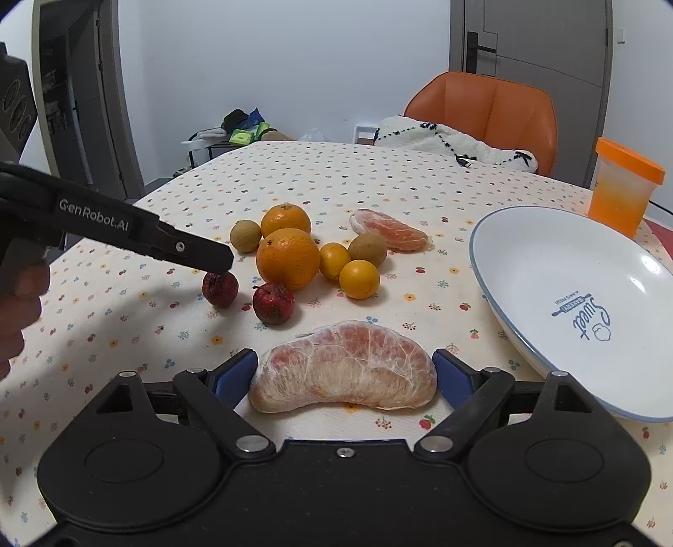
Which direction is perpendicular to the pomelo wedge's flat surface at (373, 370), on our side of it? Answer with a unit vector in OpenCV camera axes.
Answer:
[-0.08, -0.45, -0.89]
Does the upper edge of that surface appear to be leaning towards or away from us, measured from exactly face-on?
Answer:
away
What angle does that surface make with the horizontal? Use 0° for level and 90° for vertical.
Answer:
26 degrees
